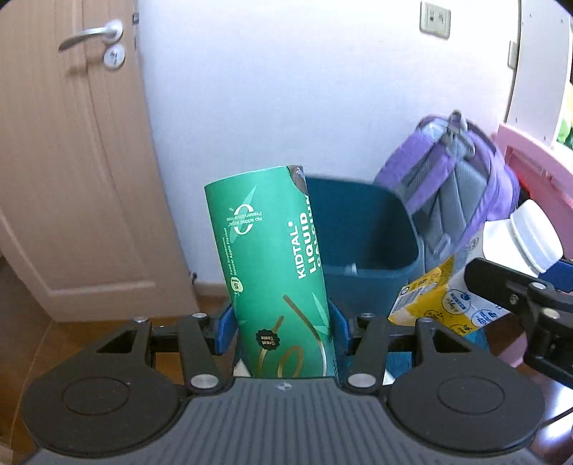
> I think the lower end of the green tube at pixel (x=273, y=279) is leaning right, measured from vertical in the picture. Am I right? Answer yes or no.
yes
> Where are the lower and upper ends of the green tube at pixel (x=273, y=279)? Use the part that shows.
(x=298, y=385) and (x=249, y=172)
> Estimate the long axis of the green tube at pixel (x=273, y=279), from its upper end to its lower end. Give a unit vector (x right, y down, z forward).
[0.21, 0.98, 0.04]
